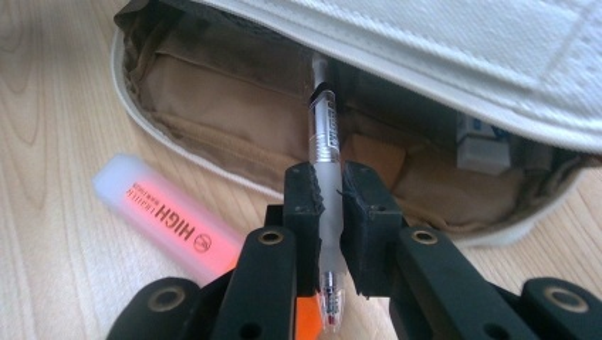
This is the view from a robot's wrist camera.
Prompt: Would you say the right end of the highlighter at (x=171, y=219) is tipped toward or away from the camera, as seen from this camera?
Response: toward

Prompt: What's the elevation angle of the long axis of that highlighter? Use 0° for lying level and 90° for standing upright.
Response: 1 degree

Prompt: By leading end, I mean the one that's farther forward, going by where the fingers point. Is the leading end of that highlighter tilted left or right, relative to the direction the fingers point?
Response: left

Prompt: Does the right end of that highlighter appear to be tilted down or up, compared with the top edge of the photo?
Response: down

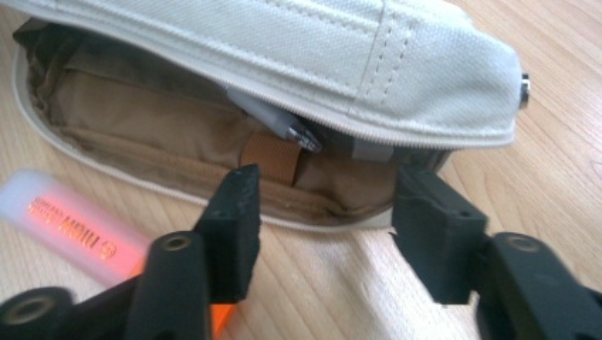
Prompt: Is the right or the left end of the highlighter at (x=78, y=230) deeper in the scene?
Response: left

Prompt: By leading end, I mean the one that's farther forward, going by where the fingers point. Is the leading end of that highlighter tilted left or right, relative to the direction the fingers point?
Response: left

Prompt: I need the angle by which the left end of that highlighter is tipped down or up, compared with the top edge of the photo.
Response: up by 33 degrees

